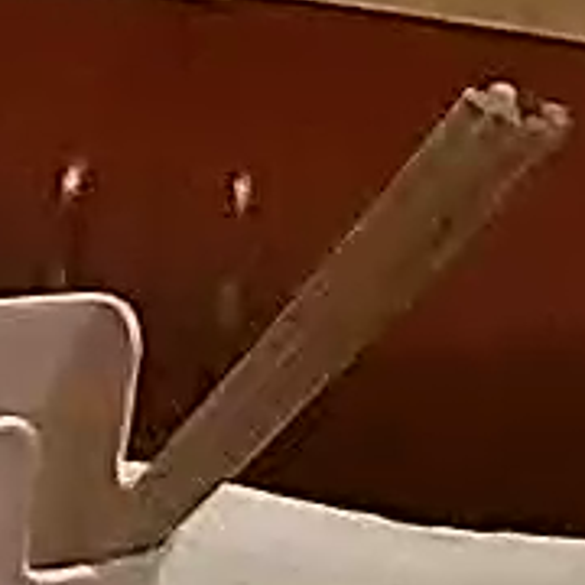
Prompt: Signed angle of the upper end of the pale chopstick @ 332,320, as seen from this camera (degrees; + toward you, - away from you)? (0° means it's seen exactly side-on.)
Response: 31

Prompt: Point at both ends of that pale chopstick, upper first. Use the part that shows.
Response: 539,83 and 111,546

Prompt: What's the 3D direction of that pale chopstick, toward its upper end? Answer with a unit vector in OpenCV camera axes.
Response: (0.60, -0.62, -0.50)

